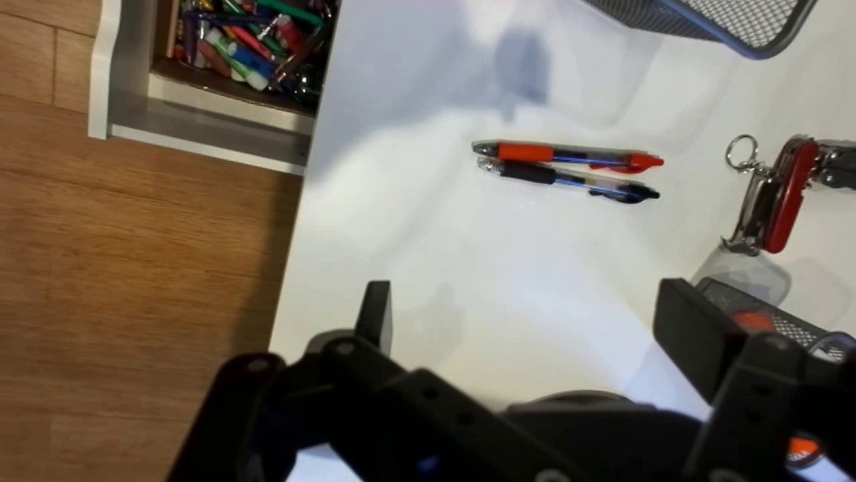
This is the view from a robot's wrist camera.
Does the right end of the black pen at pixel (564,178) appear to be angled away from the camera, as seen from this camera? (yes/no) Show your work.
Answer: Ends: right (658,197); left (477,161)
Axis, left to right (right, down, forward): (0.94, 0.13, 0.30)
Result: Yes.
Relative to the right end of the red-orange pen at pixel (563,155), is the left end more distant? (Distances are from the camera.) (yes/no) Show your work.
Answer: Ends: left (472,147); right (663,163)
Axis, right to left (right, down, forward): (-0.96, -0.03, -0.27)
Result: No.
